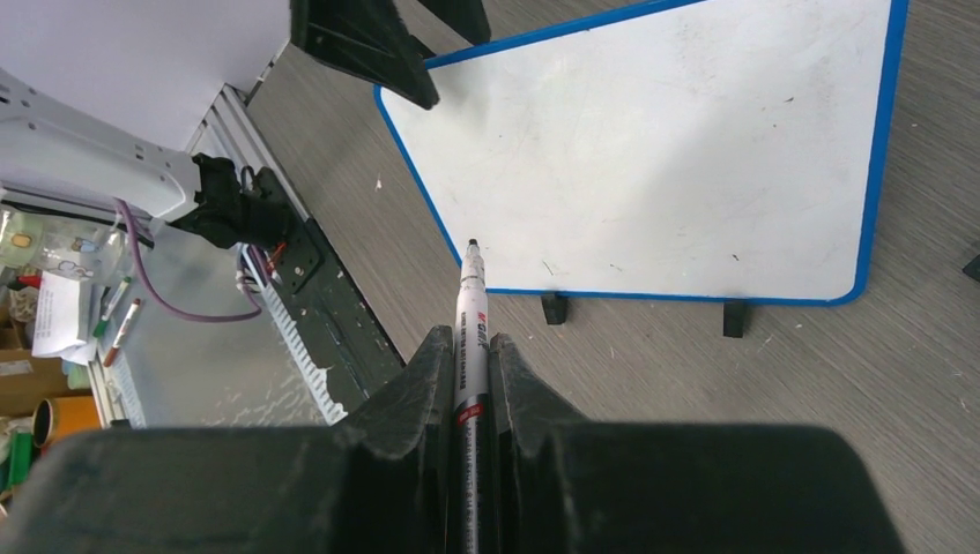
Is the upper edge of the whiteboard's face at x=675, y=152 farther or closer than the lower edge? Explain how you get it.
Normal (right, down, forward): [-0.39, 0.69, -0.61]
Result: closer
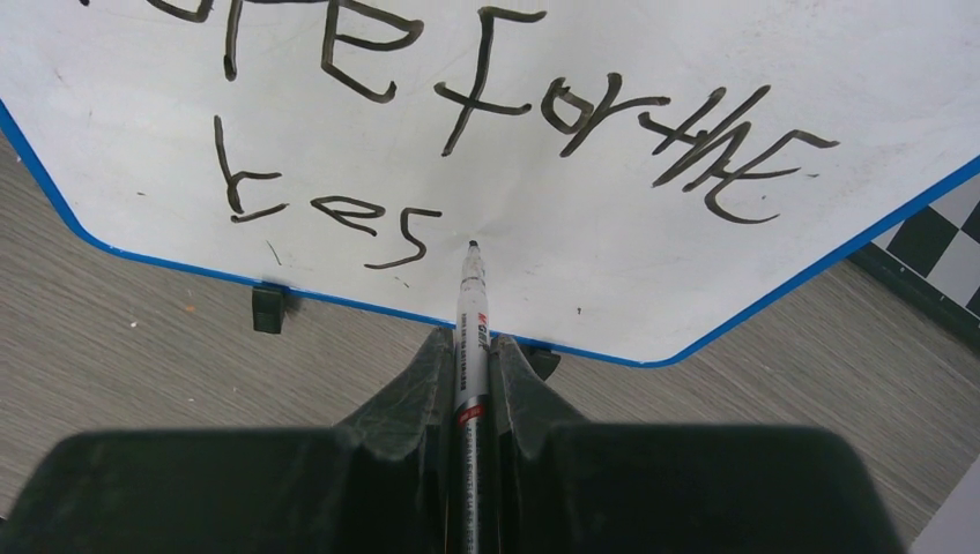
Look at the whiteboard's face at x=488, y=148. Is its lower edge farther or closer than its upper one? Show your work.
Normal (right, down, forward): [-0.11, 0.83, -0.54]
Result: farther
